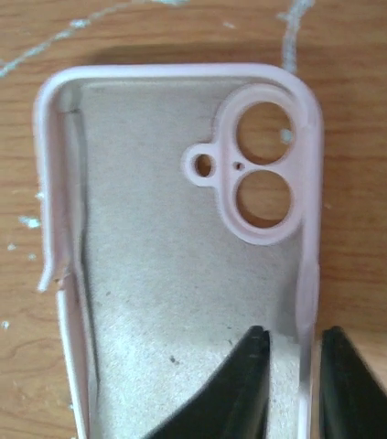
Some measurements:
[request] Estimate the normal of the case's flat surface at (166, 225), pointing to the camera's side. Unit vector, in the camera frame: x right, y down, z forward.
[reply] [-0.38, 0.22, -0.90]
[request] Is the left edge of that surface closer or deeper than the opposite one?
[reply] deeper
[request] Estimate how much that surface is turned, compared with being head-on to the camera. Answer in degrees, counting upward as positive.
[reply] -15
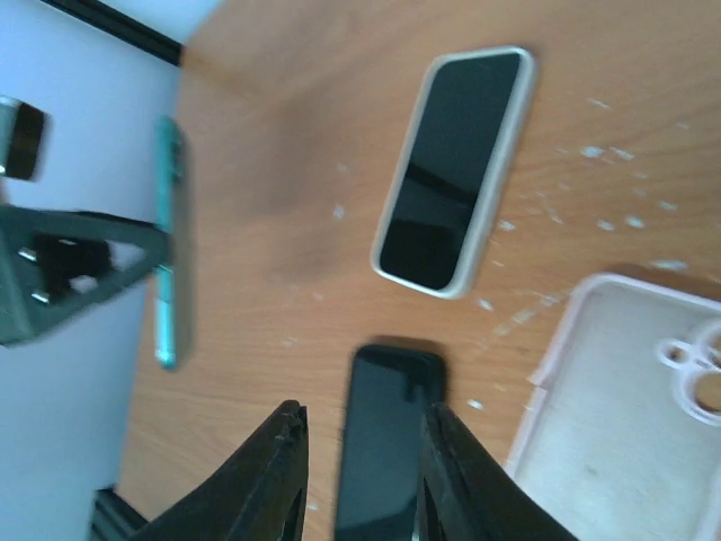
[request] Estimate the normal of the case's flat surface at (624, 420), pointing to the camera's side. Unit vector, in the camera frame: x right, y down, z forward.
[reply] [-0.71, -0.17, -0.69]
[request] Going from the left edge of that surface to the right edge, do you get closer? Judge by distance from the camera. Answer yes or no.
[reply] yes
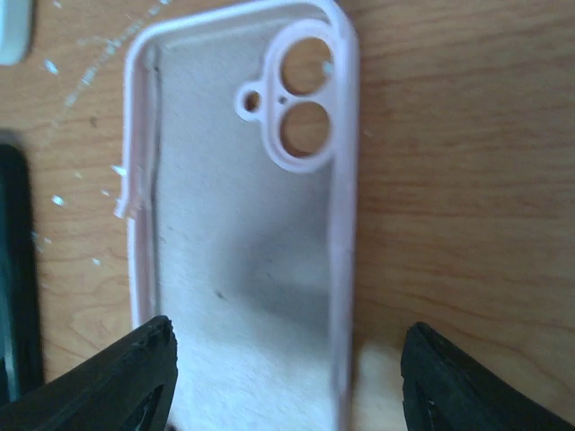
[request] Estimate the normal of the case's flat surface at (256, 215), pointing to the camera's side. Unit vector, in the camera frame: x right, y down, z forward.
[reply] [-0.41, 0.10, -0.91]
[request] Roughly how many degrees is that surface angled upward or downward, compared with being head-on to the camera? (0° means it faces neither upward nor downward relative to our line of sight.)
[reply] downward by 7°
